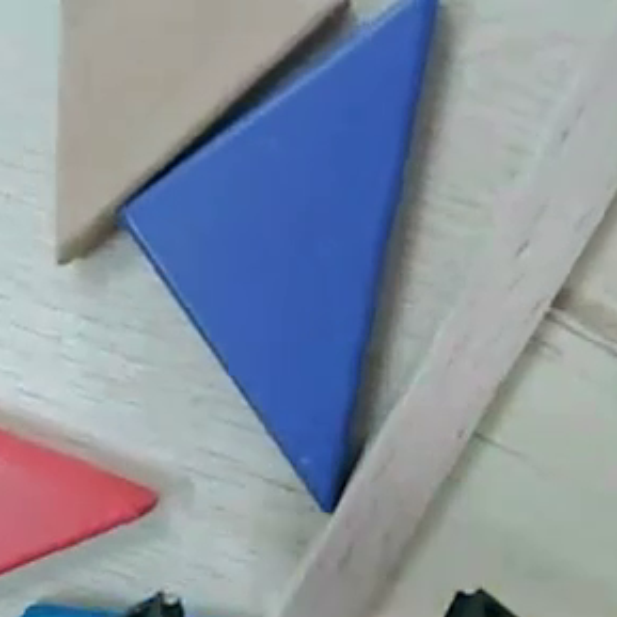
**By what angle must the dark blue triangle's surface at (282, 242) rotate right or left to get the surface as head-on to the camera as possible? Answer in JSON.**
{"turn": "right", "degrees": 4}

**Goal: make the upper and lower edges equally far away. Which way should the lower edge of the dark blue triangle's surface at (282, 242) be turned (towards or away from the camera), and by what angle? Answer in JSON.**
{"turn": "towards", "degrees": 2}

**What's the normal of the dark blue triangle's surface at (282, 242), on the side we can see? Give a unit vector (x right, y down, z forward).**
[-0.04, 0.09, -0.99]

